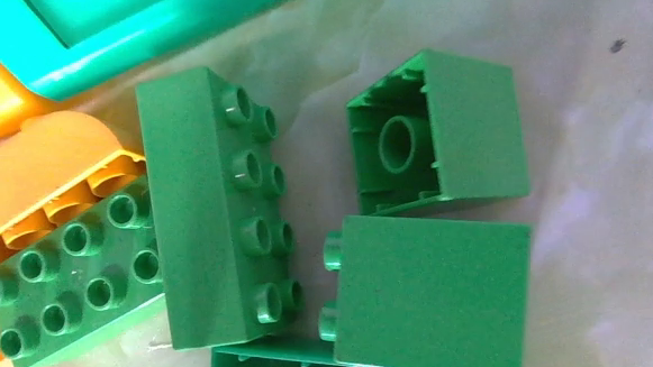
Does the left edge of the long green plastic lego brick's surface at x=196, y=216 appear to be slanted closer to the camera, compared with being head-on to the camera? no
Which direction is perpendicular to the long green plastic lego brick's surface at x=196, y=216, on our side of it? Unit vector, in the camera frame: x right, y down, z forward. (-0.25, -0.17, -0.95)
